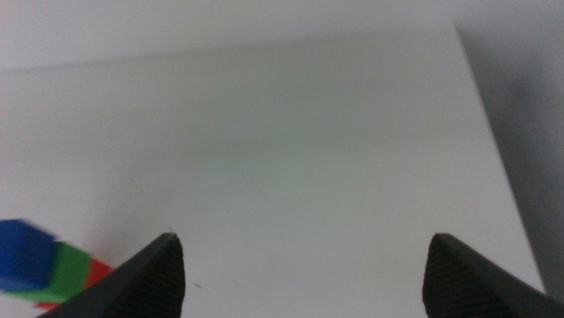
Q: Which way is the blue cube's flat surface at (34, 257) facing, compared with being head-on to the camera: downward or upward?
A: Up.
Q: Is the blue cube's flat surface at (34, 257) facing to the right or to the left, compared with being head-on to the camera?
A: Right.
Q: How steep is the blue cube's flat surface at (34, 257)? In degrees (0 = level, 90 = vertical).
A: 78°.
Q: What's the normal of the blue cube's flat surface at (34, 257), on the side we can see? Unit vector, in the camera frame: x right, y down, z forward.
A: (0.95, -0.23, -0.20)
